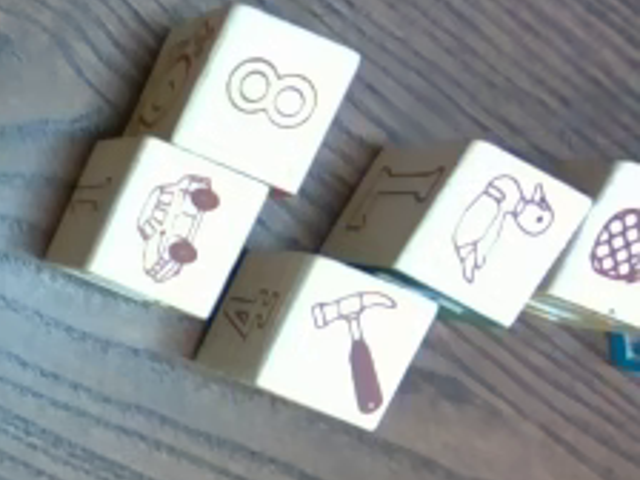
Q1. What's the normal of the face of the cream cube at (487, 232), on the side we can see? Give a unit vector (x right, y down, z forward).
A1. x=0.52, y=0.04, z=-0.85

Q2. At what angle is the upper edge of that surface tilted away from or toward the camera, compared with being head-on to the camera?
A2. 3° toward the camera

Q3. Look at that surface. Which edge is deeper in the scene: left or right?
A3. the right edge

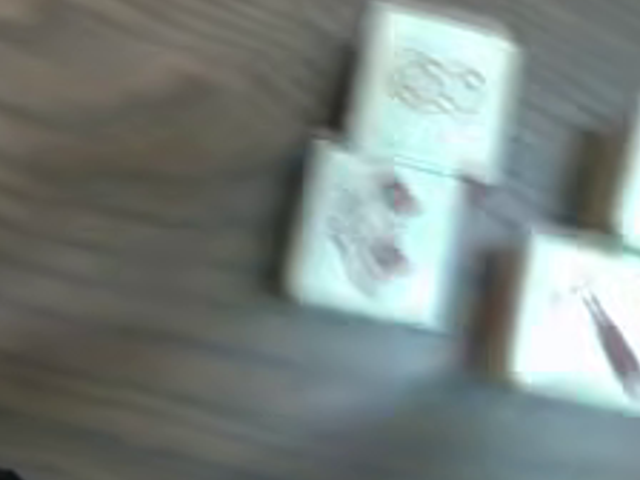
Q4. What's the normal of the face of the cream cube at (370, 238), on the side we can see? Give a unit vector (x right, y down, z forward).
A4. x=0.03, y=-0.11, z=-0.99

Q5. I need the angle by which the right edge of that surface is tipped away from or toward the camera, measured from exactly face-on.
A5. 5° away from the camera

